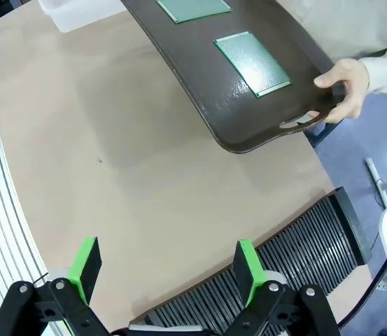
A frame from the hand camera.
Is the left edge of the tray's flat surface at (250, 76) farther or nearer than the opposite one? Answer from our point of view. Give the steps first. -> Normal (right, down, forward): [0.12, -0.26, -0.96]
Result: Nearer.
